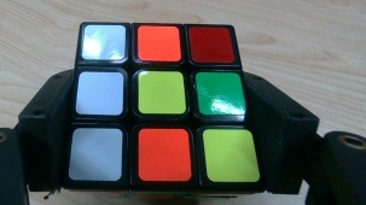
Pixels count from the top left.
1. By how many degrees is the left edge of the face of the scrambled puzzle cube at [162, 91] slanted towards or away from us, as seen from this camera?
towards us by 7 degrees
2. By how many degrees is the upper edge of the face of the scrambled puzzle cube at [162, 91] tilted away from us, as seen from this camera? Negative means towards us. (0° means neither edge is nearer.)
24
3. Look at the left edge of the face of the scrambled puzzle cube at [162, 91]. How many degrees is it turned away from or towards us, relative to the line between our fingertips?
away from us by 1 degree
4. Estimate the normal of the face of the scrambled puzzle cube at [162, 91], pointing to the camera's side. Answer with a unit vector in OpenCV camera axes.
(0.18, -0.37, -0.91)
